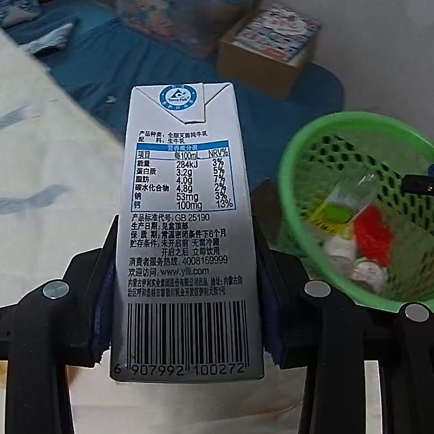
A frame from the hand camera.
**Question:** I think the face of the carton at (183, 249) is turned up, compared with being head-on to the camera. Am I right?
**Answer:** yes

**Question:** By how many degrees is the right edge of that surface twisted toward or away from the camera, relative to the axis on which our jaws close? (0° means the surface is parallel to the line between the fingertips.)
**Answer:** toward by 1 degree

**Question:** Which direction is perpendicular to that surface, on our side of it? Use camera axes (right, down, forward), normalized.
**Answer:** x=0.08, y=-0.39, z=-0.92

